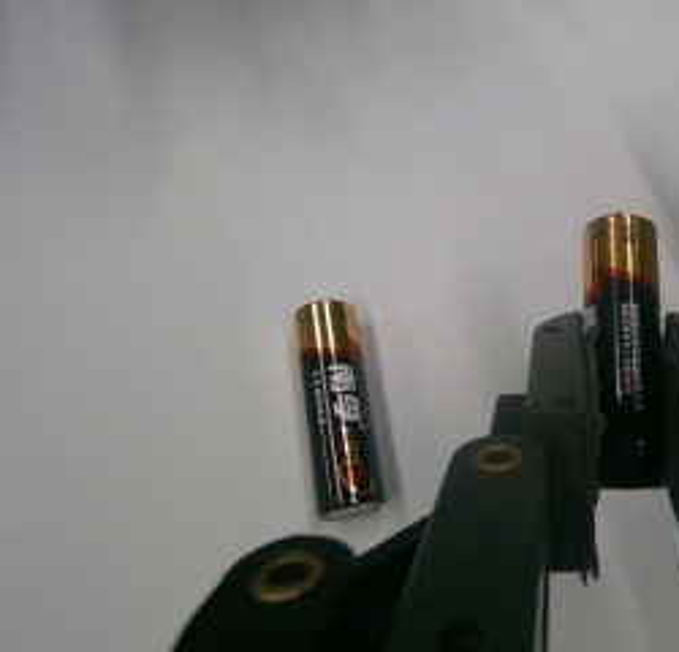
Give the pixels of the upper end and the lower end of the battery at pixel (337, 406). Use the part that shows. (323, 300) and (352, 515)
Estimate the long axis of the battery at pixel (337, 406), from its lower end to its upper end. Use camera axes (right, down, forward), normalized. [-0.12, -0.90, 0.42]
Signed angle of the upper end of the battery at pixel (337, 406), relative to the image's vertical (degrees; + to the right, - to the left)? -8
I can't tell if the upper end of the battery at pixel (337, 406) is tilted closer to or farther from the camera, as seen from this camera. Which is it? farther
